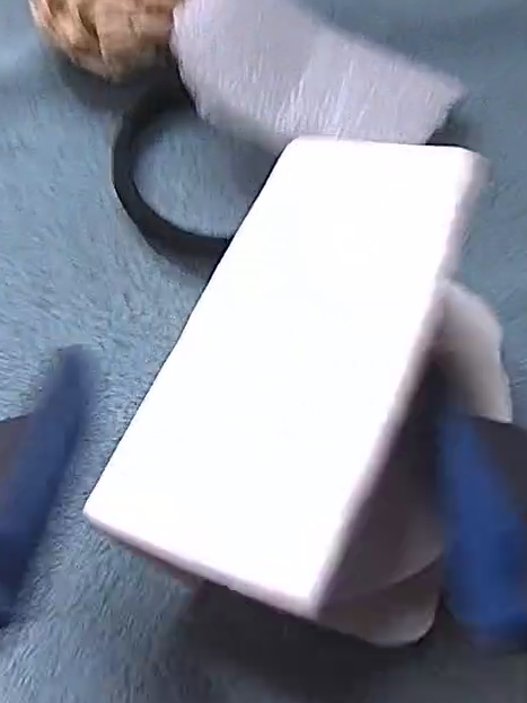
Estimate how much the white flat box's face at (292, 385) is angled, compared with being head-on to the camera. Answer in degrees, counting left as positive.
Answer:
15
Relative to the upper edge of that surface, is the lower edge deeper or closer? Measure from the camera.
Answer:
Closer
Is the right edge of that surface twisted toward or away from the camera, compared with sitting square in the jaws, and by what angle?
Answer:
Toward by 16°
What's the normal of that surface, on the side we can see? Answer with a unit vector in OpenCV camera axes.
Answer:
(-0.26, -0.53, -0.81)
